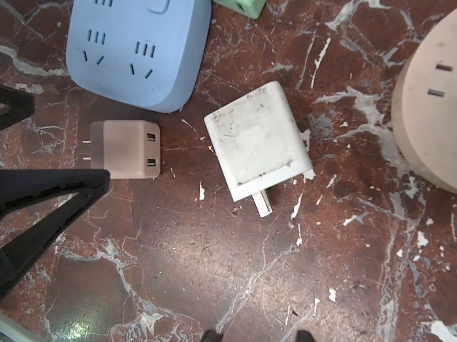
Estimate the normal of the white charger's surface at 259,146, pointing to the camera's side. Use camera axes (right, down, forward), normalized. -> (-0.34, 0.02, -0.94)
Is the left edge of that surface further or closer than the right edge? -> further
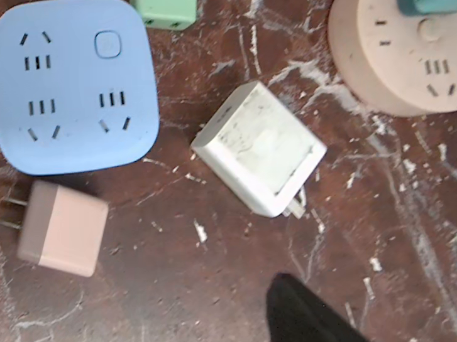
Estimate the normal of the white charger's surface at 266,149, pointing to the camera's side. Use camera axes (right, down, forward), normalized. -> (0.42, 0.02, -0.91)
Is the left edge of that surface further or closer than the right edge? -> closer
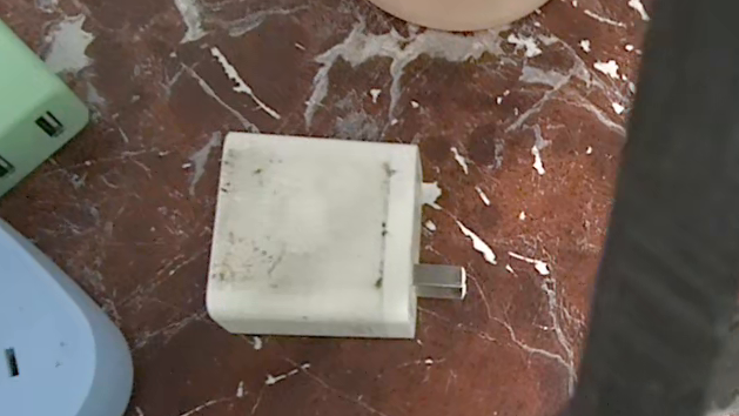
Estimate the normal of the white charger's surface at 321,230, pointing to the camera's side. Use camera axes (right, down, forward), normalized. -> (-0.11, -0.34, -0.93)
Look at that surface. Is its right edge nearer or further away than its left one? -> nearer
